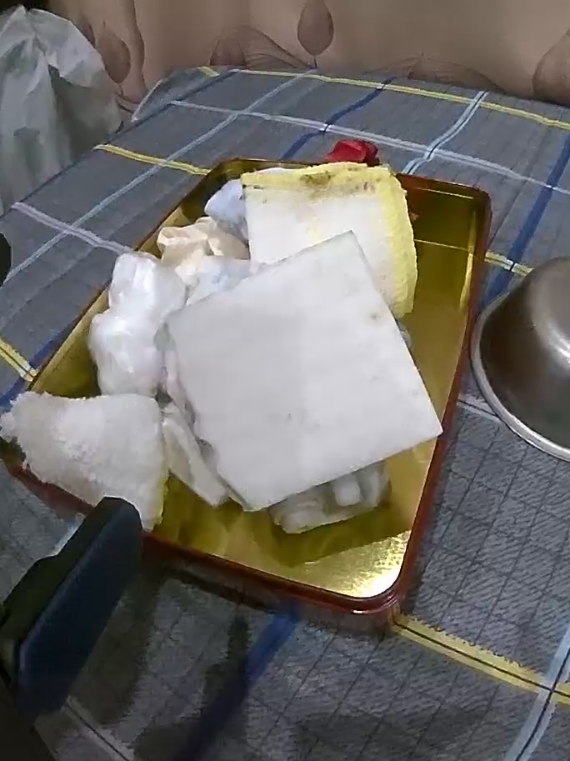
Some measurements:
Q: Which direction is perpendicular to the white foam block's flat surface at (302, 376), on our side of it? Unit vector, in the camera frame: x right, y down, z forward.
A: [-0.17, -0.04, -0.99]
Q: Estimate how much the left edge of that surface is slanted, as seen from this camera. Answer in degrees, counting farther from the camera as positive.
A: 8
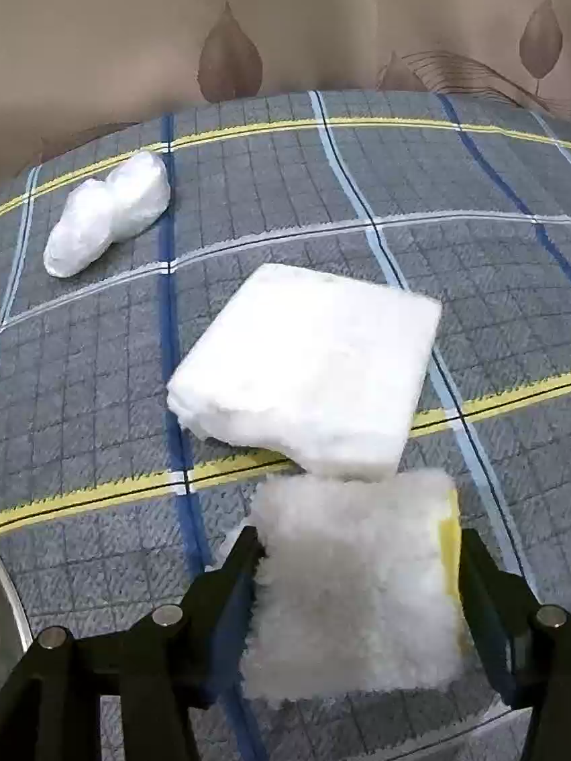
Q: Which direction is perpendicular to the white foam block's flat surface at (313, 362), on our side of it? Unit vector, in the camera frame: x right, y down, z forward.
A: [-0.05, -0.52, -0.85]
